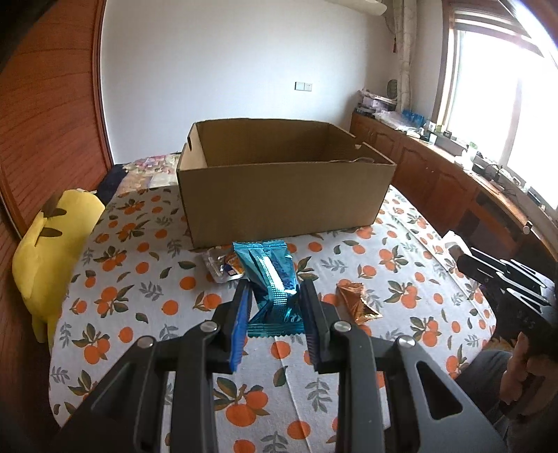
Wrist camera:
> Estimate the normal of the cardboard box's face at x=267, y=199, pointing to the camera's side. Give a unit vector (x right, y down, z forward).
(0.27, 0.68, -0.68)
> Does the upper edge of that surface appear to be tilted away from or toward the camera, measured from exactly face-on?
Toward the camera
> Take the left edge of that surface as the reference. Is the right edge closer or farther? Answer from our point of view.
Farther
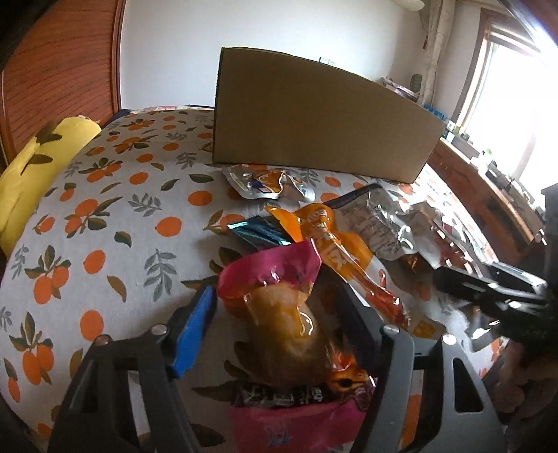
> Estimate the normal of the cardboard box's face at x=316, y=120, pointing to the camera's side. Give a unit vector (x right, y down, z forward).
(0.18, 0.78, -0.60)
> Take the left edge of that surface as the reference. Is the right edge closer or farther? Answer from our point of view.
Farther
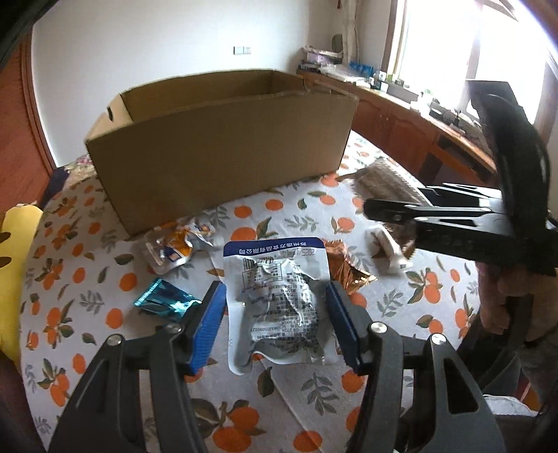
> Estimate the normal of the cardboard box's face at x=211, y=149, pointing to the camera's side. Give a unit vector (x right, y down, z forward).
(0.50, 0.71, -0.50)
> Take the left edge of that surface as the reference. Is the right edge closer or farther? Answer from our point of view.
Farther
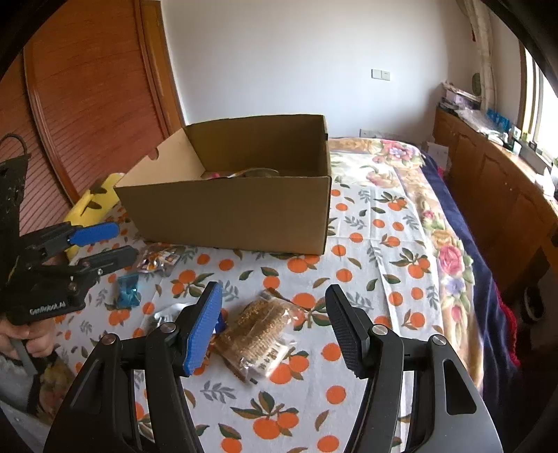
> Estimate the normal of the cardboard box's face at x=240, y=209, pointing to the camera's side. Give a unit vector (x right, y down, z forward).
(-0.14, 0.73, -0.67)
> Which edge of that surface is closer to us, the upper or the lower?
The upper edge
